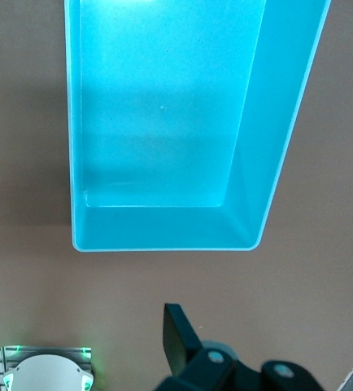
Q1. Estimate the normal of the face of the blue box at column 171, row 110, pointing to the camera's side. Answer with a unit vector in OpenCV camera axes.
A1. x=0.23, y=0.44, z=-0.87

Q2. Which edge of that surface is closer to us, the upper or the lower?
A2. Upper

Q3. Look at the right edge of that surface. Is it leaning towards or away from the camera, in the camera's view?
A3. Away

